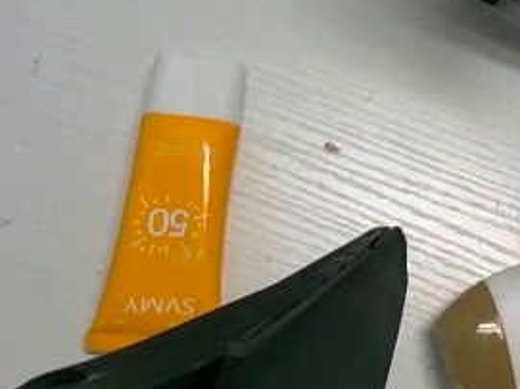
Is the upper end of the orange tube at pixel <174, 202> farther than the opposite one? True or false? True
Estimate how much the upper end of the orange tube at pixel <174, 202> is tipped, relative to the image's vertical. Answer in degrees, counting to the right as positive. 9
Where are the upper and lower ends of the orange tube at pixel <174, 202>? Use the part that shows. <197, 56> and <152, 355>
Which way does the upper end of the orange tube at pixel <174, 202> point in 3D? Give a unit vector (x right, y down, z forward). x=0.10, y=-0.97, z=0.20
